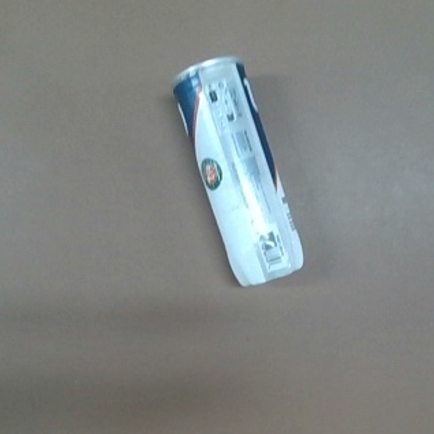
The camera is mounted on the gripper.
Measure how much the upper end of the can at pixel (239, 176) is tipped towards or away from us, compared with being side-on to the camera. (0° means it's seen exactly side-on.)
Away by 8 deg
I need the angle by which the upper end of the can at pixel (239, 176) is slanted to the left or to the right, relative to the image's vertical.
Left by 17 deg
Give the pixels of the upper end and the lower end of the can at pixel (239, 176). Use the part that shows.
(204, 61) and (271, 280)
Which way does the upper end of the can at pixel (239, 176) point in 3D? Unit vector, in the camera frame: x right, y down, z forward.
[-0.30, -0.95, 0.07]
